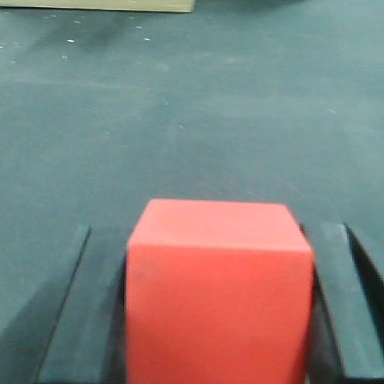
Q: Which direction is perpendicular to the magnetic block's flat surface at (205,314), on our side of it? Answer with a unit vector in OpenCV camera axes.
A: (-0.08, 0.29, -0.95)
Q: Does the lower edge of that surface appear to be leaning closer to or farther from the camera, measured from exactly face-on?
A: farther
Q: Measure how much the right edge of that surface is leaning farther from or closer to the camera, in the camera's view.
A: 3 degrees closer
